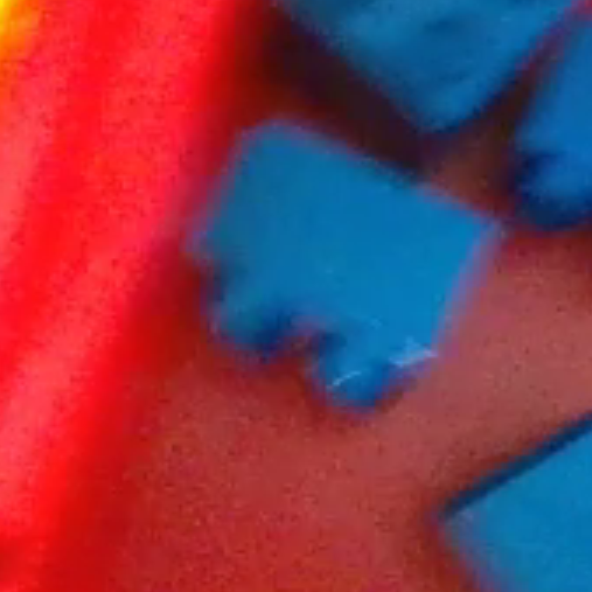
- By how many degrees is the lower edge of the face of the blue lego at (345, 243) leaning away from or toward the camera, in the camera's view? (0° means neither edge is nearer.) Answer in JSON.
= {"direction": "toward", "degrees": 7}
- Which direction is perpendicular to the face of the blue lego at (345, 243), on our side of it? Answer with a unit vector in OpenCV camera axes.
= (0.01, -0.09, -1.00)
